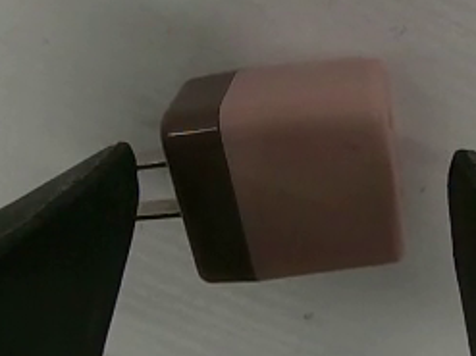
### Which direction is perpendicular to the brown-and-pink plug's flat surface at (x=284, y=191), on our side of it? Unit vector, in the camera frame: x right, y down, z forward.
x=-0.17, y=0.48, z=-0.86

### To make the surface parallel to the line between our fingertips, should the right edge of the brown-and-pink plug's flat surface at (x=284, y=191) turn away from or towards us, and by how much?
turn it away from us by 4°

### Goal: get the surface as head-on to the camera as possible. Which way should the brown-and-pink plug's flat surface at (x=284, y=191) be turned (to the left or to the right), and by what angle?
turn it to the right by 8°

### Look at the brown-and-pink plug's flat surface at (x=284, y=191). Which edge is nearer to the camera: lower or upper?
the upper edge

